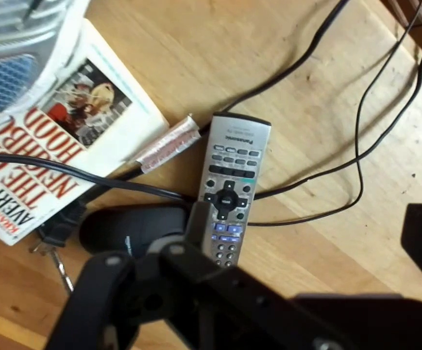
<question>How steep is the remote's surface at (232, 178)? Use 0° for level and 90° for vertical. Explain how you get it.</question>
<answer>Normal (right, down, forward): [-0.03, 0.34, -0.94]
Up: [0.05, 0.35, -0.94]
Result: 4 degrees.</answer>
